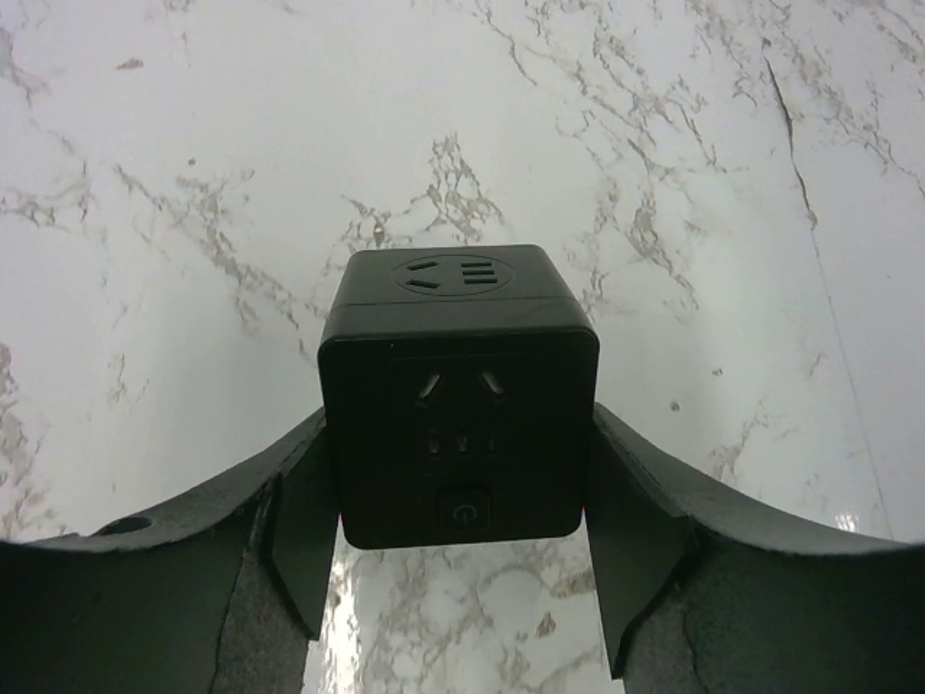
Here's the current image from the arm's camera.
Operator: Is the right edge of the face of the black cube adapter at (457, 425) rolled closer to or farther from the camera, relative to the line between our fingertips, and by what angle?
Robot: Farther from the camera by 4 degrees
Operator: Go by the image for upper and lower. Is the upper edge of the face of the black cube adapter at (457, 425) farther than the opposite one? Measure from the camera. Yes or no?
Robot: No
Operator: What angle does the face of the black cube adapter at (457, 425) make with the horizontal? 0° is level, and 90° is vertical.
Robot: 41 degrees
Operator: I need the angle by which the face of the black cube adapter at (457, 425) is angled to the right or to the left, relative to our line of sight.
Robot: To the right by 4 degrees
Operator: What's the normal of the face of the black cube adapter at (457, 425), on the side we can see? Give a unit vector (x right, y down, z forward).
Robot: (0.06, 0.42, -0.91)
